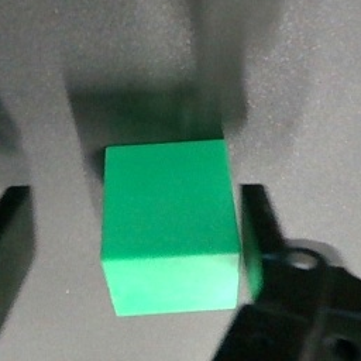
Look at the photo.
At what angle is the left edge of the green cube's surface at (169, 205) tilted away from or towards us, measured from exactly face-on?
away by 2°
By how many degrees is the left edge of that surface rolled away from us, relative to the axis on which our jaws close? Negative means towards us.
1
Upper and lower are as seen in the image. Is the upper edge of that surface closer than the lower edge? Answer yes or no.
no
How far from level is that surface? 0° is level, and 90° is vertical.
89°
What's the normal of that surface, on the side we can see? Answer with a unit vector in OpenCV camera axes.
(-0.02, -0.52, -0.85)
